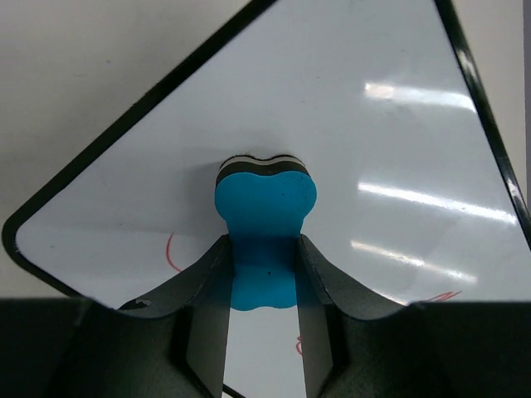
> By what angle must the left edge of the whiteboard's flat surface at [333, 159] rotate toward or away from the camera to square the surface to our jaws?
turn it away from the camera by 5 deg
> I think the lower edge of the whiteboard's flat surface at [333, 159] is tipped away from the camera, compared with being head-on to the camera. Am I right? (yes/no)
yes
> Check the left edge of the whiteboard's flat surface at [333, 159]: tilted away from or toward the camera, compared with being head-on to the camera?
toward
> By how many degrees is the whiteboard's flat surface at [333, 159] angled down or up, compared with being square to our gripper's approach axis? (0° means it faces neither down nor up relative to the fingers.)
up by 21 deg
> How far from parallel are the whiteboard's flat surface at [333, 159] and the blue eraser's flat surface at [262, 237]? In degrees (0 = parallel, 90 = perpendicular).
5 deg
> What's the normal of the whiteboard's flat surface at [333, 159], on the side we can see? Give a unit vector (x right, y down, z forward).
(0.08, 0.48, -0.87)
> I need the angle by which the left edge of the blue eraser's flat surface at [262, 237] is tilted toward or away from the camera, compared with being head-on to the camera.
toward by 2 deg
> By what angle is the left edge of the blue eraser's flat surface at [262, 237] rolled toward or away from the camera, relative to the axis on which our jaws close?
toward by 3 deg
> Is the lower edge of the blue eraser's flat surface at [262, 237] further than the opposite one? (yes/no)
yes
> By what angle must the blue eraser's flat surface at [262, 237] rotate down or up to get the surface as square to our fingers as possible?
turn it down by 25 deg
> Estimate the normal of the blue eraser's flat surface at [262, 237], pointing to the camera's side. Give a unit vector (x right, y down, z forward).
(0.03, 0.43, -0.90)
